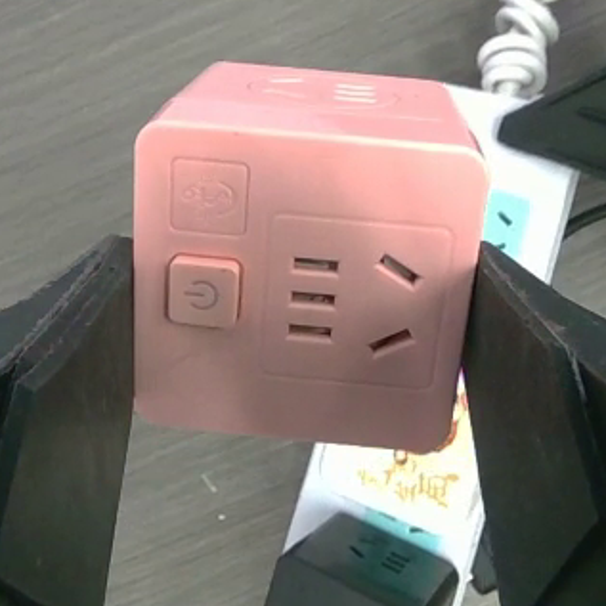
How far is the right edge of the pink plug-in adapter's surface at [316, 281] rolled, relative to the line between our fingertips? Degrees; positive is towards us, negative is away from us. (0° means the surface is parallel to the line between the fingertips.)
1

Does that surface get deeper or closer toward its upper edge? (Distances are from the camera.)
closer

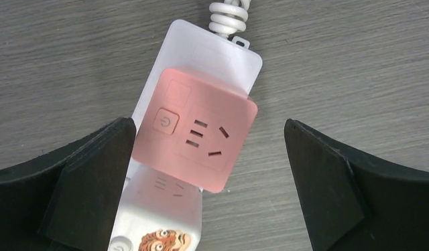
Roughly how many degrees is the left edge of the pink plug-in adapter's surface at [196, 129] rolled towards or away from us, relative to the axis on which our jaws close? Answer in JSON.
{"direction": "away", "degrees": 1}

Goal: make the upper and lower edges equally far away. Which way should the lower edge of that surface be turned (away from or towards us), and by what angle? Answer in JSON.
{"turn": "towards", "degrees": 15}

